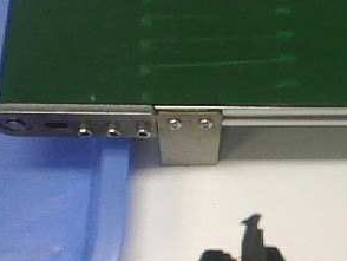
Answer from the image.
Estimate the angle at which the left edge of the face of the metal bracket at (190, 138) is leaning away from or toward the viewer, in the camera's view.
Toward by 3 degrees
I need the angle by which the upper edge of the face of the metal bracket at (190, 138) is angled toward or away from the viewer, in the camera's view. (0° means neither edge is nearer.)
Toward by 65 degrees
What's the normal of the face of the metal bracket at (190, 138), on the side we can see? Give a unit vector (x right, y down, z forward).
(0.01, 0.90, -0.44)
